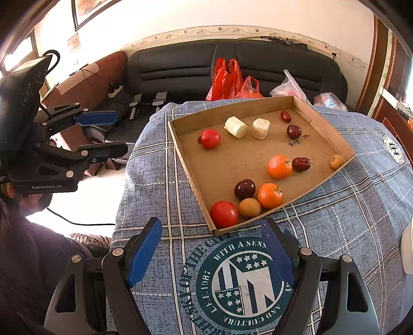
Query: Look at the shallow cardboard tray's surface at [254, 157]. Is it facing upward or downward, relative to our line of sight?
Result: Upward
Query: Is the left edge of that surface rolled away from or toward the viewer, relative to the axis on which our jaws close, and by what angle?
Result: Away from the viewer by 3°
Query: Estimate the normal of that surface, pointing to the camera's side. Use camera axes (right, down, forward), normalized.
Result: (-0.07, -0.61, -0.79)
